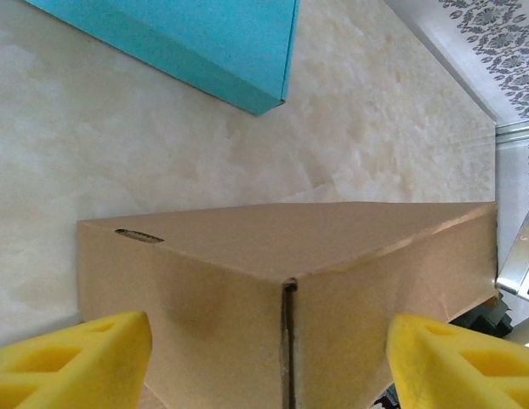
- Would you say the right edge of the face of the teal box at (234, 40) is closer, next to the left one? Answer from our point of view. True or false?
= false
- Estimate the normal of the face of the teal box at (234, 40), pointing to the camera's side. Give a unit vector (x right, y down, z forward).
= (0.64, -0.06, -0.77)
